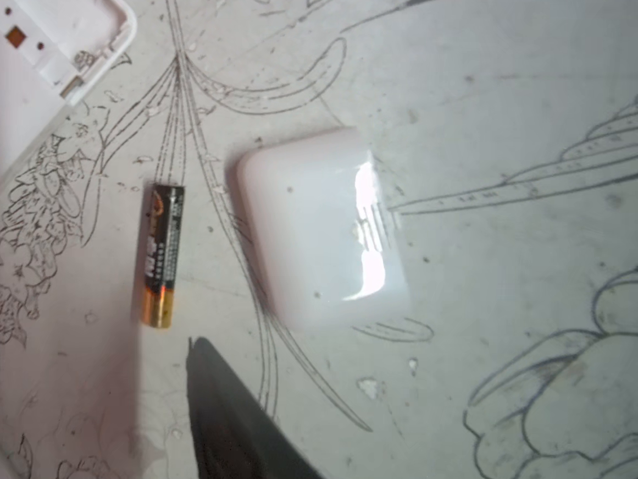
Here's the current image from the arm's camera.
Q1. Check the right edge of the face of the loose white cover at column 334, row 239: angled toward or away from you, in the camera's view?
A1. Away from me

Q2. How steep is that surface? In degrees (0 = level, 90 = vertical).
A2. 1 degree

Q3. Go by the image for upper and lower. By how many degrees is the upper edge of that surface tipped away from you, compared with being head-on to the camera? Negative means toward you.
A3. -11

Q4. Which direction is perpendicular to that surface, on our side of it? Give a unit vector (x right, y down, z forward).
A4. x=0.32, y=0.19, z=-0.93

